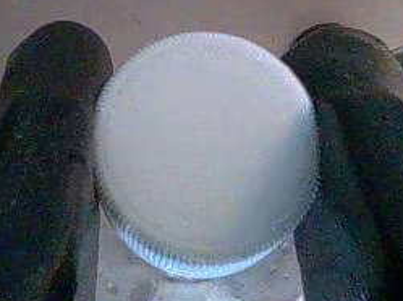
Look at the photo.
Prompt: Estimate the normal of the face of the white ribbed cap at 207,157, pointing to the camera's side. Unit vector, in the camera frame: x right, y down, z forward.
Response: x=0.09, y=-0.19, z=-0.98

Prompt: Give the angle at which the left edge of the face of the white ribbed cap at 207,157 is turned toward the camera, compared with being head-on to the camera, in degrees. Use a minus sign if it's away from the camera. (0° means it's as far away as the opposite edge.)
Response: 6

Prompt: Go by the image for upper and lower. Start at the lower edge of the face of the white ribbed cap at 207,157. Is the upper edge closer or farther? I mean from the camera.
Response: Farther.

